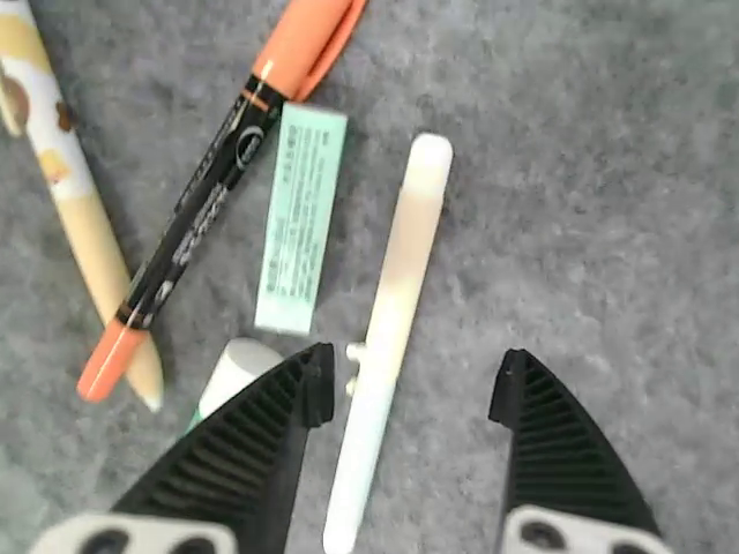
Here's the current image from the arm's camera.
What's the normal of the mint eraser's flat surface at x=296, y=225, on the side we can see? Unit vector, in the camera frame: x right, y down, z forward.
(0.02, 0.28, -0.96)
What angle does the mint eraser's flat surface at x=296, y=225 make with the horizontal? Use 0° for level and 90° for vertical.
5°.
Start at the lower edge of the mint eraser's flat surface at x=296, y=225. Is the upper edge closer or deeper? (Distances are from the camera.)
Closer.
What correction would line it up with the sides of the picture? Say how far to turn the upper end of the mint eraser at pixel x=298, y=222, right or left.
Turn it 9° left.
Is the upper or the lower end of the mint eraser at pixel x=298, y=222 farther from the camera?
The lower end.
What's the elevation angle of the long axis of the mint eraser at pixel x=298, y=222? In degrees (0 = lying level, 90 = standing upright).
1°.
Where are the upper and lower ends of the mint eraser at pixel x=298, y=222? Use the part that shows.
x=316, y=107 and x=281, y=333
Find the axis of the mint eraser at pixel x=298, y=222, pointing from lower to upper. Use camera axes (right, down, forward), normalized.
(0.19, -0.94, -0.28)
